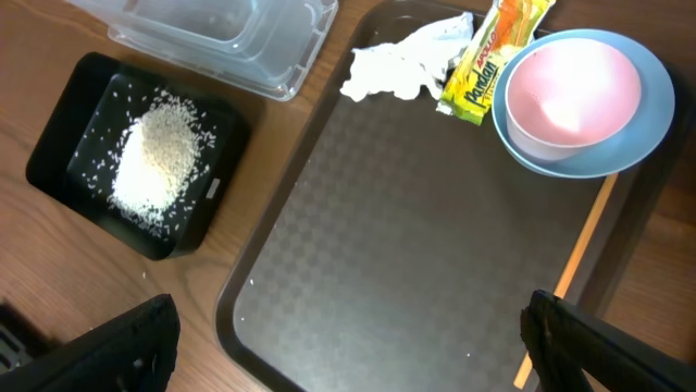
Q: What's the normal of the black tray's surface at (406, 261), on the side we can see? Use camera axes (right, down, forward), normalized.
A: (-0.29, -0.18, -0.94)
